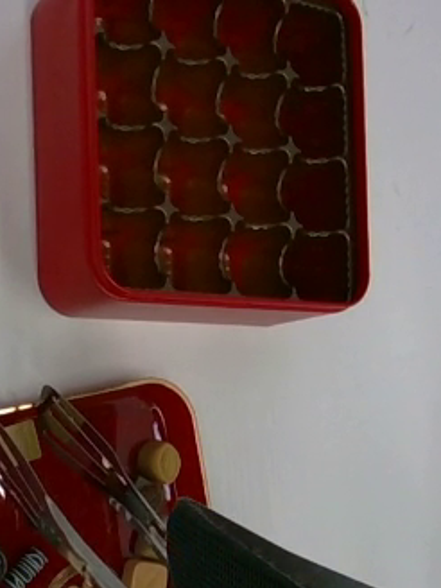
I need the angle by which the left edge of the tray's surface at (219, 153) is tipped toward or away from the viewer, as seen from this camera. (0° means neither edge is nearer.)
toward by 40 deg
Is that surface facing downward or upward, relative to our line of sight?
up
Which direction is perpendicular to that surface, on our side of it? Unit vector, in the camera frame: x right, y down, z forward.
x=0.62, y=-0.17, z=-0.77
